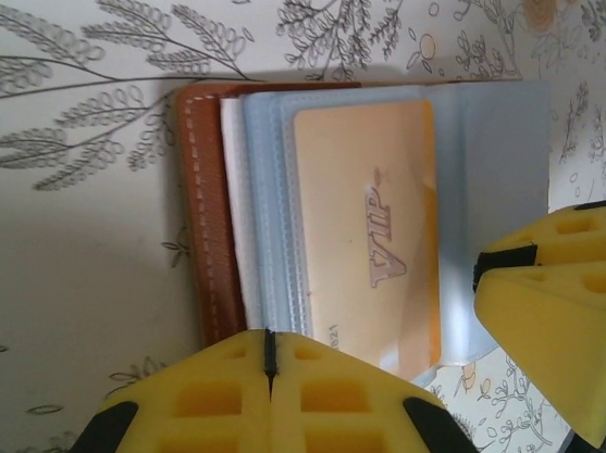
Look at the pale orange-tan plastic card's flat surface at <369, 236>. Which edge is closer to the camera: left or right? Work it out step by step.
Normal (right, down, forward): [0.64, 0.12, -0.76]
Result: left

